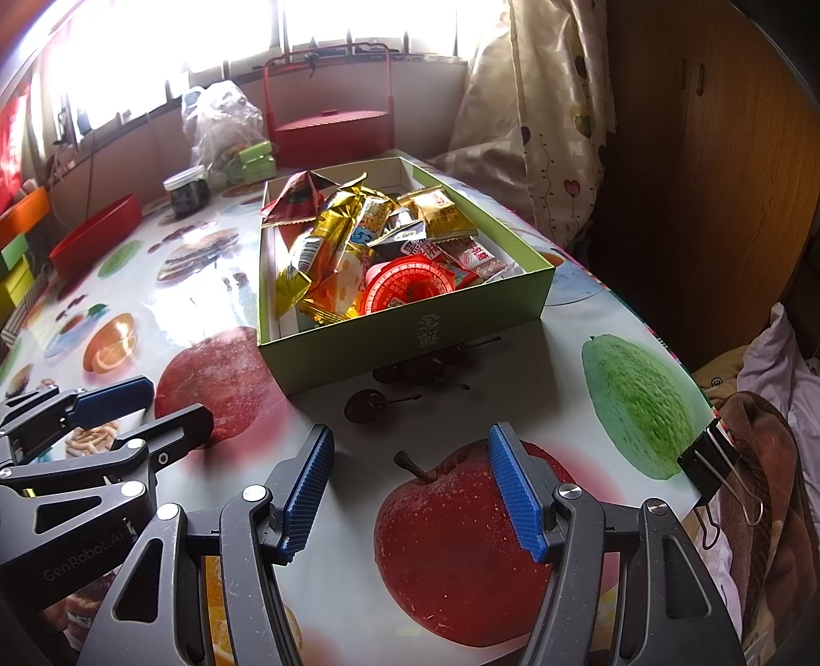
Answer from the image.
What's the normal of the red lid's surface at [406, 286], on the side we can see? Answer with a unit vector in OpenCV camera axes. [0.34, 0.37, -0.86]
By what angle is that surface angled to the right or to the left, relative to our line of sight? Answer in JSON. {"direction": "right", "degrees": 20}
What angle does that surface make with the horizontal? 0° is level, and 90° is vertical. 70 degrees
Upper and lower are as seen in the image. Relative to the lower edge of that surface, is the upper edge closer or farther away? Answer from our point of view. closer
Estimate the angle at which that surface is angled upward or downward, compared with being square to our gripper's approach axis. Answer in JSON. {"direction": "down", "degrees": 11}
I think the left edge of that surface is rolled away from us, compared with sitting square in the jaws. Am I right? no
